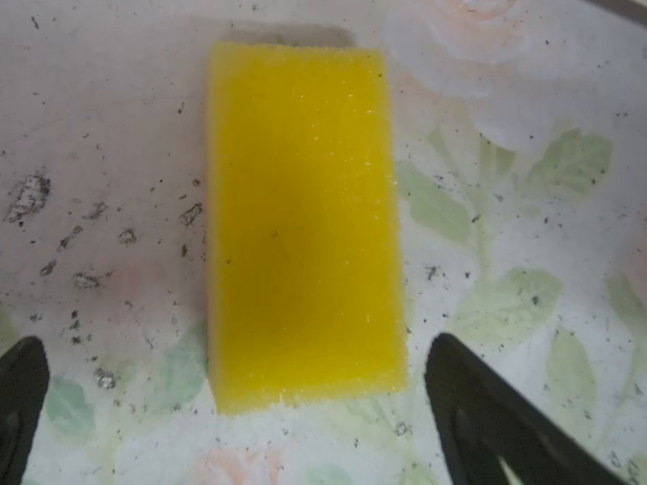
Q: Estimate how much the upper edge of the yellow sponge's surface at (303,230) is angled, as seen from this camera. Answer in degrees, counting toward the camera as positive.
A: 5
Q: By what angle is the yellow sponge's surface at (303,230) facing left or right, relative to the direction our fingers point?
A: right by 12 deg
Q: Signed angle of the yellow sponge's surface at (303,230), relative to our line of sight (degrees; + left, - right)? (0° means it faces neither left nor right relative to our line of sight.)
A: -20
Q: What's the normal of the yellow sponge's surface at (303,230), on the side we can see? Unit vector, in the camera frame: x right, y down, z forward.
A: (0.38, 0.10, -0.92)
